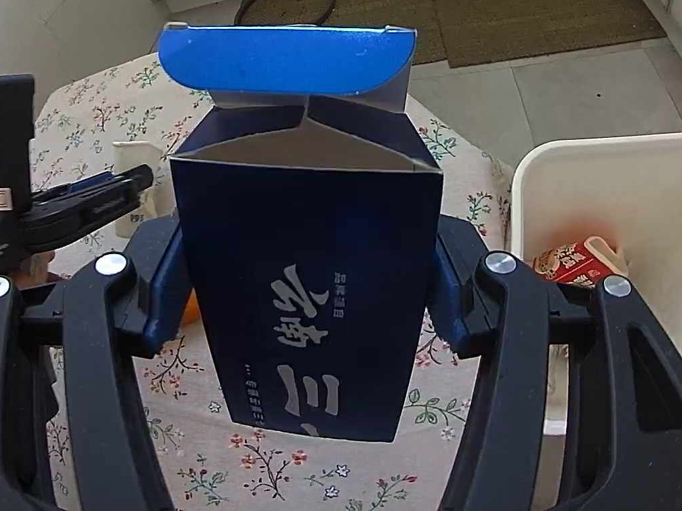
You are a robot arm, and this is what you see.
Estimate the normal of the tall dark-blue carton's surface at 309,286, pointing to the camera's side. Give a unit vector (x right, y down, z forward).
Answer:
[-0.07, 0.56, -0.83]
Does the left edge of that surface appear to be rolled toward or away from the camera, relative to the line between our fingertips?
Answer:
Away from the camera.
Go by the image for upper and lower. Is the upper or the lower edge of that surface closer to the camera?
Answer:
The upper edge.
